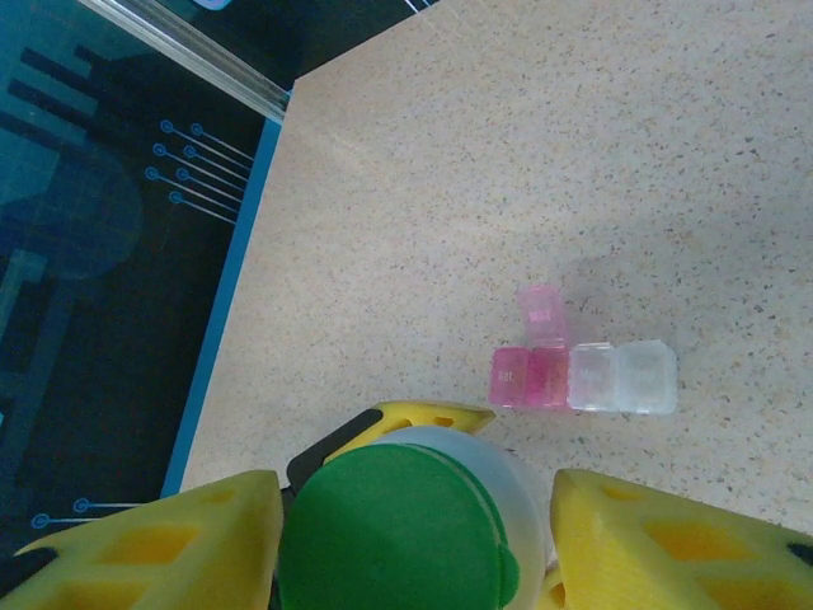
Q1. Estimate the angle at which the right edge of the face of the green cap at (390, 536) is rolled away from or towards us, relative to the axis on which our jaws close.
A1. Towards us by 16 degrees

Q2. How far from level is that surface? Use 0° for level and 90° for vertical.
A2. 25 degrees

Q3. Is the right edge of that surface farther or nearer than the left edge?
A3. Nearer

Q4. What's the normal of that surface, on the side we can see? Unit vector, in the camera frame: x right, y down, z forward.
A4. x=-0.30, y=-0.33, z=-0.89

